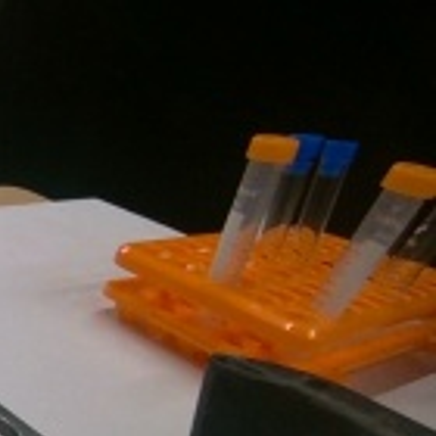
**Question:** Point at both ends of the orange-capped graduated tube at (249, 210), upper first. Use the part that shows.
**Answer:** (278, 135) and (221, 280)

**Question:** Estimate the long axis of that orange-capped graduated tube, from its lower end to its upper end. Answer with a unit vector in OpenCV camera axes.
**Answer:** x=0.26, y=-0.94, z=-0.20

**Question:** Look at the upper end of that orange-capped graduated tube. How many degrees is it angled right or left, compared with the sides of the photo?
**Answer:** 21 deg right.

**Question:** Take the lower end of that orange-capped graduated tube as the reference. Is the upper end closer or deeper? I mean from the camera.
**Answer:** Closer.

